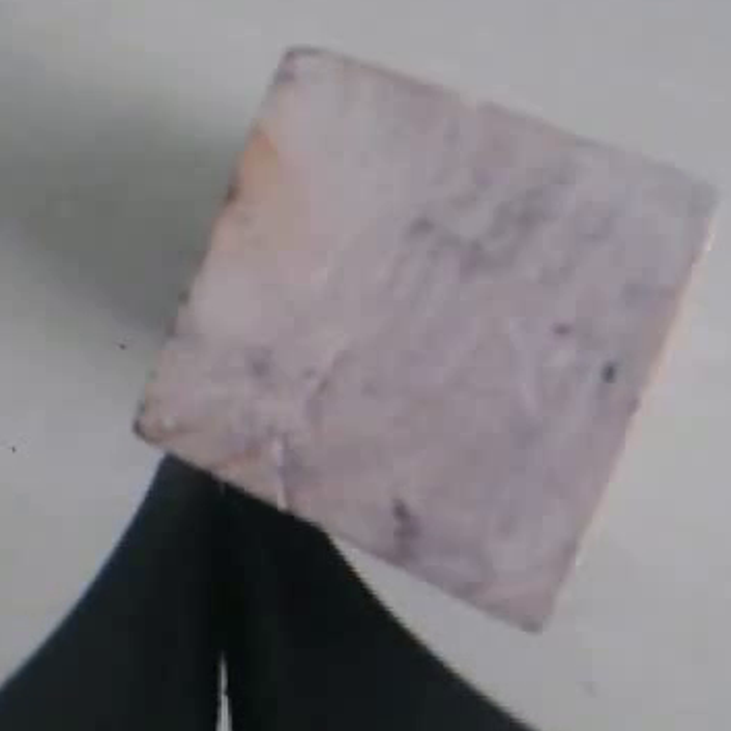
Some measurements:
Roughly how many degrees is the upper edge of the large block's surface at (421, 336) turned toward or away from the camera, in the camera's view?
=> 4° away.
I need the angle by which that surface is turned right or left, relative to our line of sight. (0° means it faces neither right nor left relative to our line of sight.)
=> 3° left.
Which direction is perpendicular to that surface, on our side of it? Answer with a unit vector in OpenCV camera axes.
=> [-0.10, -0.05, -0.99]
